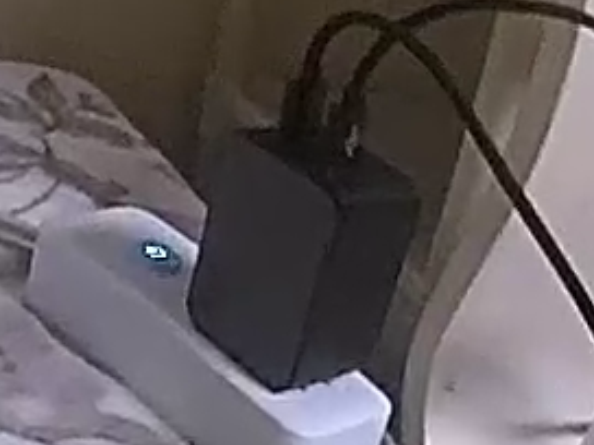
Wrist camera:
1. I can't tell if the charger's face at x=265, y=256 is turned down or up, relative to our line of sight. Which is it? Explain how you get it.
Normal (right, down, forward): x=-0.64, y=0.16, z=-0.75
Result: down
